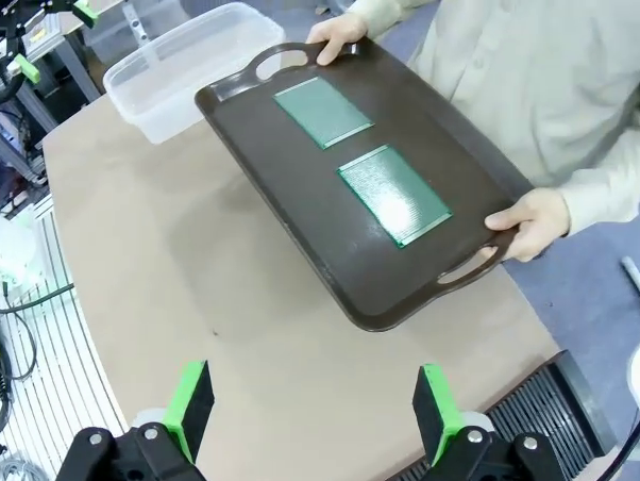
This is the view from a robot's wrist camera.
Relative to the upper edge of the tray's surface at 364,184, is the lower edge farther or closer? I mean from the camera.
closer

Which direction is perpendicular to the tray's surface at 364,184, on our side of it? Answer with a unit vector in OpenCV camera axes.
x=0.00, y=-0.42, z=-0.91

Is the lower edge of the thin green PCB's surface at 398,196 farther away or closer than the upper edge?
closer

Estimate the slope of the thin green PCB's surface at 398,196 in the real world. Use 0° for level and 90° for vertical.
3°

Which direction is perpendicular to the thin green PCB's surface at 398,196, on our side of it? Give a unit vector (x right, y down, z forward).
x=0.00, y=-0.44, z=-0.90

